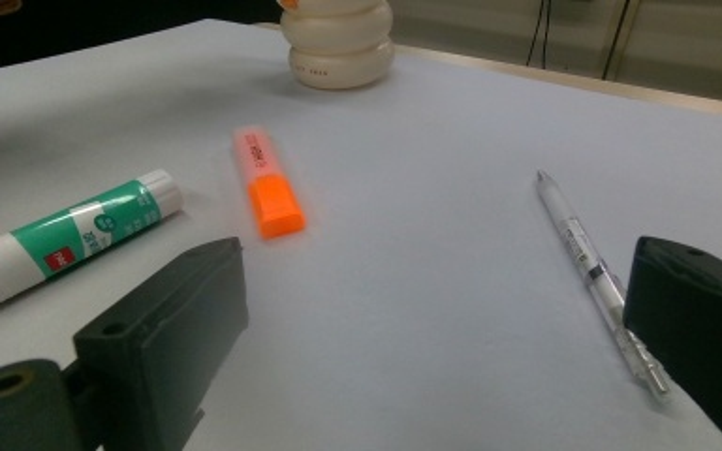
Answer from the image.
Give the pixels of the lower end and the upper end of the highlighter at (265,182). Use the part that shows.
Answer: (285,235) and (245,127)
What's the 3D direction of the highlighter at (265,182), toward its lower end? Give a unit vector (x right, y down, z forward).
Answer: x=0.35, y=0.58, z=-0.74
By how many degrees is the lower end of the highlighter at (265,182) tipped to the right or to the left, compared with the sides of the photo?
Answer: right by 20°
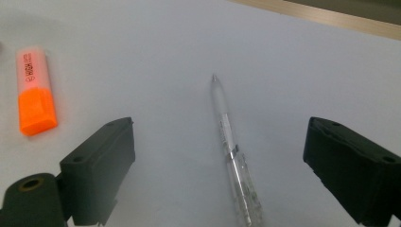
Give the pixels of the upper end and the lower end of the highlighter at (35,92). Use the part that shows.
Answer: (28,46) and (41,134)
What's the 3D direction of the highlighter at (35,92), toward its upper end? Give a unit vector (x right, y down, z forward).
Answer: x=-0.51, y=-0.69, z=0.52
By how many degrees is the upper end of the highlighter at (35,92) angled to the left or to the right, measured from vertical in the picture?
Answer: left by 8°
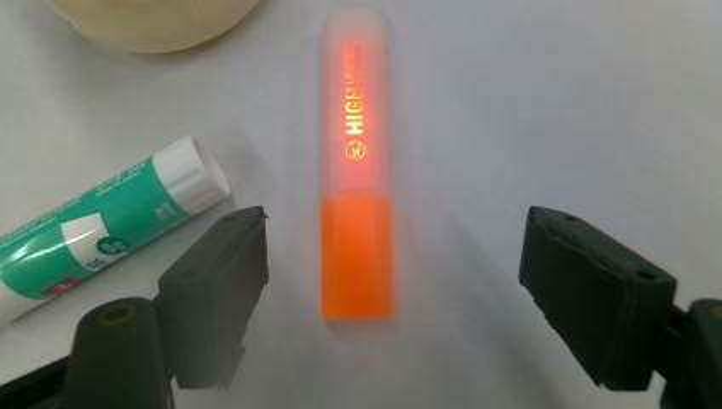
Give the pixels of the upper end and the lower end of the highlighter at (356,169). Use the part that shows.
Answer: (354,9) and (357,319)
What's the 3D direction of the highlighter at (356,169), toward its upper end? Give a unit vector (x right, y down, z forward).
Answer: x=-0.01, y=-0.97, z=0.26
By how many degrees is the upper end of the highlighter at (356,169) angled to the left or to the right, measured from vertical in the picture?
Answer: left by 1°
